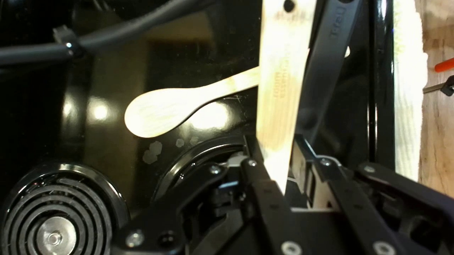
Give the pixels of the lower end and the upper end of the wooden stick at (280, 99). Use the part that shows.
(270, 191) and (290, 0)

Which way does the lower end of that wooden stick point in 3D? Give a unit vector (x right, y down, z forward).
(0.00, 0.89, 0.46)

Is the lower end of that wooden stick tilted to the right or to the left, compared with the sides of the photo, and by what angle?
6° left

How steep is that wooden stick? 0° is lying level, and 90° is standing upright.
33°

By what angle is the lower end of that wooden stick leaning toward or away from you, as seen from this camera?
24° away

